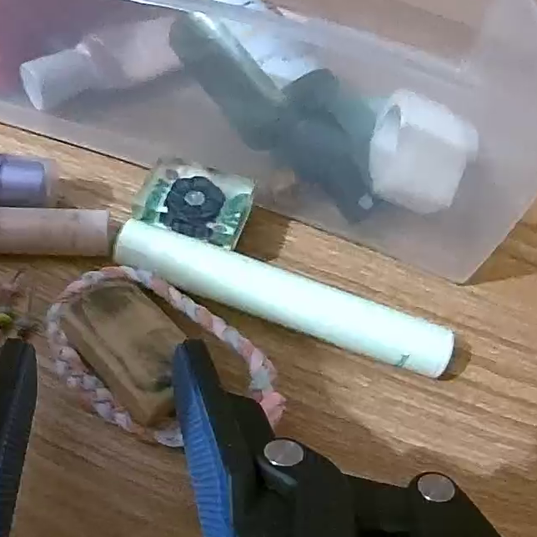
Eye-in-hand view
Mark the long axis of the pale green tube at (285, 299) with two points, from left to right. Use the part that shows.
(118, 236) and (449, 362)
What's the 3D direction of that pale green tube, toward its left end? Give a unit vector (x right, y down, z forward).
x=-0.94, y=-0.35, z=0.03
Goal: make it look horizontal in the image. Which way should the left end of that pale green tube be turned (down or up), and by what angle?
Turn it down by 21 degrees
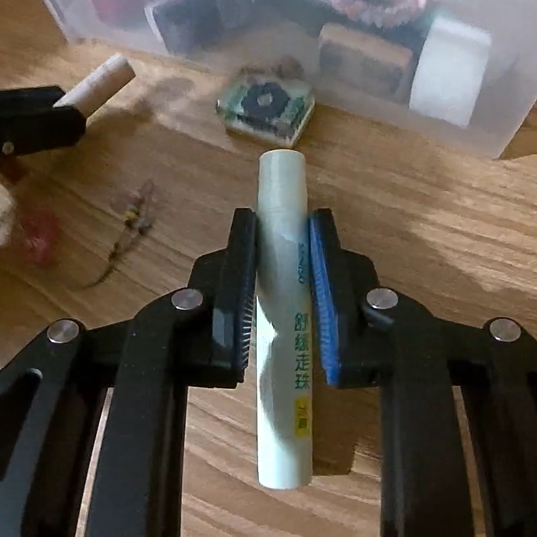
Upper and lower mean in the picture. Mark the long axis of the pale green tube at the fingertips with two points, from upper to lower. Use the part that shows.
(282, 149) and (285, 489)
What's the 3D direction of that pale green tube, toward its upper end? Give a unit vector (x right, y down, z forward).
x=0.00, y=-0.99, z=0.12
